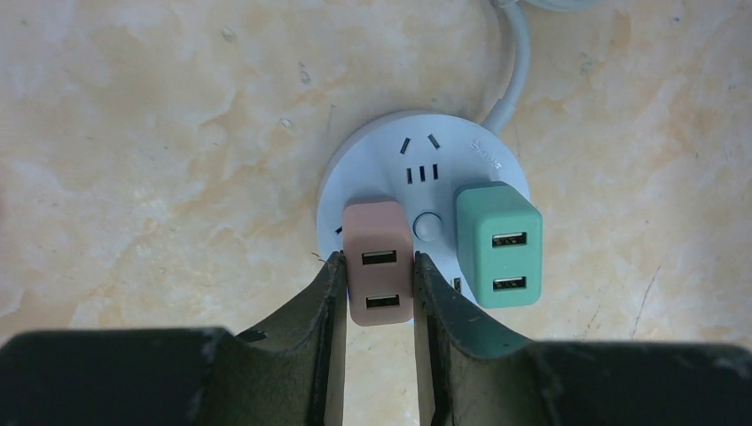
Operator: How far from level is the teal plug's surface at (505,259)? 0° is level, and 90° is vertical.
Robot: 11 degrees
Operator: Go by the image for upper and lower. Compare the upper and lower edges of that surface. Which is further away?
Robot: Lower
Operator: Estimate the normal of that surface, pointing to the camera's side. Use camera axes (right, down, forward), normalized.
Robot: (-0.03, 0.31, -0.95)
